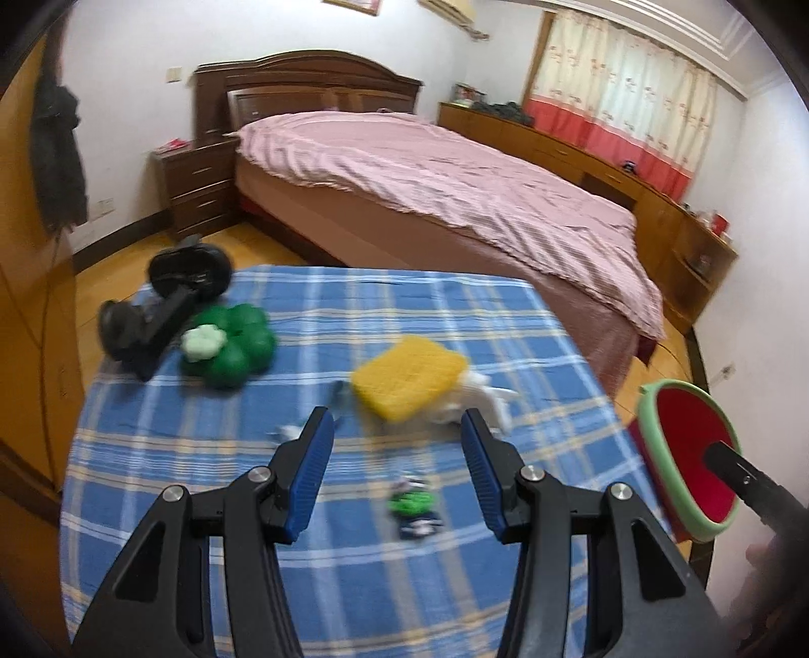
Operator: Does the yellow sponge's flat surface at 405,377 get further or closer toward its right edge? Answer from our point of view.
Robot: closer
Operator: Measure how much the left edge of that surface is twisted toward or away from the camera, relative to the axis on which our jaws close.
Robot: away by 18 deg
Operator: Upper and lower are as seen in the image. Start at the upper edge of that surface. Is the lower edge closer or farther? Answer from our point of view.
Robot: closer
